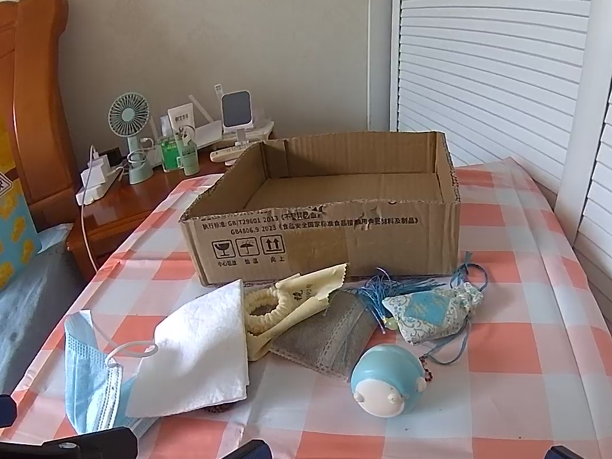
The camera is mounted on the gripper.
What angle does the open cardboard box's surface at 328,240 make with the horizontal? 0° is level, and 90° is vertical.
90 degrees.
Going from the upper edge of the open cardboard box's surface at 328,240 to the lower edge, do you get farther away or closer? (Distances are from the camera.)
Farther away.
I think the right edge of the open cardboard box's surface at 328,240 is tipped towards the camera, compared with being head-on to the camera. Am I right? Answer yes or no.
Yes.
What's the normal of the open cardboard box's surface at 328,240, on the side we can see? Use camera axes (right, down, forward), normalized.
[-0.17, 0.49, -0.86]
